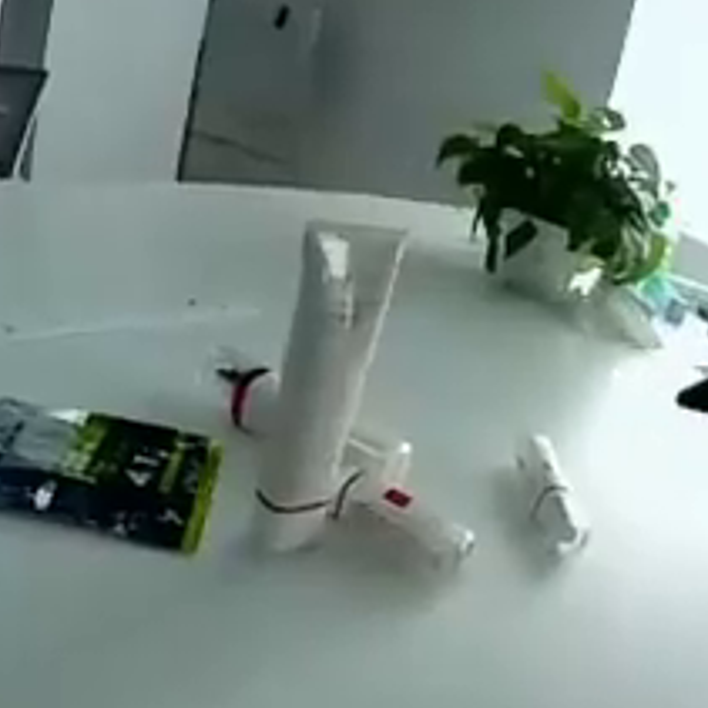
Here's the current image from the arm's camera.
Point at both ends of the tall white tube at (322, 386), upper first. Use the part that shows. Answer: (361, 221) and (280, 552)
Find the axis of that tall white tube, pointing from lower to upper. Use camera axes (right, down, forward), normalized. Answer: (0.24, -0.91, -0.33)
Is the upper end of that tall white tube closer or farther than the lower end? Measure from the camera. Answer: Closer.
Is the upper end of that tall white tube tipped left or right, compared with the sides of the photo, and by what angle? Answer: 14° right.
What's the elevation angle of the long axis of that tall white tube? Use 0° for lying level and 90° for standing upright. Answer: 88°.
